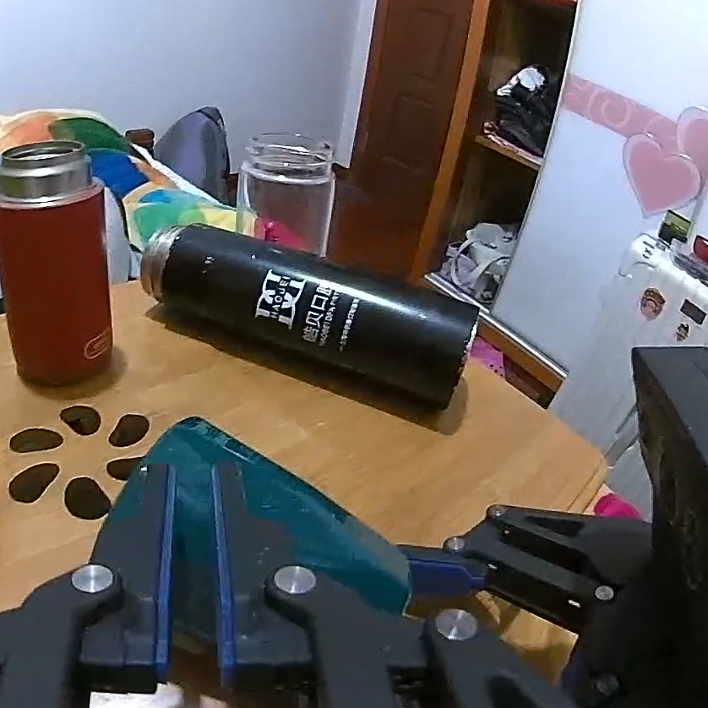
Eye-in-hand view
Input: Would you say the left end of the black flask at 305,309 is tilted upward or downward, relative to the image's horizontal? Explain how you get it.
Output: Ends: left 142,259; right 465,363
Result: Up
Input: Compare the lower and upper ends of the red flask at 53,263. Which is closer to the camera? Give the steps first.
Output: Ends: lower 65,386; upper 47,141
Axis, upper to lower (right, down, forward): (-0.20, 0.85, 0.49)
Result: Upper
